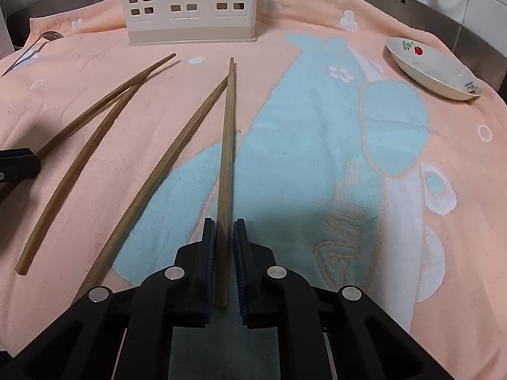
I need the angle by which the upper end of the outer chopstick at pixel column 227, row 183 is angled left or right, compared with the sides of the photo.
3° right
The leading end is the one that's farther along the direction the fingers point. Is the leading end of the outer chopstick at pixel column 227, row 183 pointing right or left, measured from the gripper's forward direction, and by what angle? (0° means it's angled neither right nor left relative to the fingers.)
4° right
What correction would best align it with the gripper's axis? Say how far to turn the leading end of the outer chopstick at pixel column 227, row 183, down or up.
turn it 35° down
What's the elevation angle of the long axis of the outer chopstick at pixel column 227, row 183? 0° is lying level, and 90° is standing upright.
1°
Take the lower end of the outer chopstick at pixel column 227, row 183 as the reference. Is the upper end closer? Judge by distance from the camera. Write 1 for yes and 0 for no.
0
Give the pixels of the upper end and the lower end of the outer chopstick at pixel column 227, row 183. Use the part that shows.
column 232, row 58 and column 219, row 308
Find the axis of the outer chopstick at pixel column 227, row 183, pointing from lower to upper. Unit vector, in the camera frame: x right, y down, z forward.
x=-0.02, y=-0.82, z=0.57
